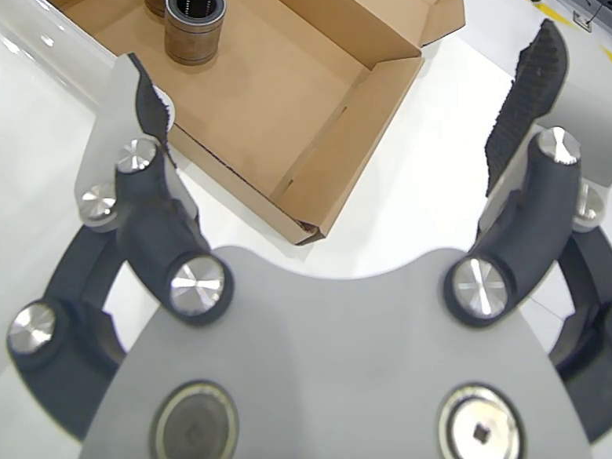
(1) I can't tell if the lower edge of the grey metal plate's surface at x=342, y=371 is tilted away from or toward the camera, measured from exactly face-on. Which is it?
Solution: Toward the camera.
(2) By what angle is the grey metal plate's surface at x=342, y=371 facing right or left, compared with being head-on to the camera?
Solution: 0 degrees.
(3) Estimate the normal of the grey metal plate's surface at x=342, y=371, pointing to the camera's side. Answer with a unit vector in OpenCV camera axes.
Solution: x=-0.06, y=-0.44, z=-0.90
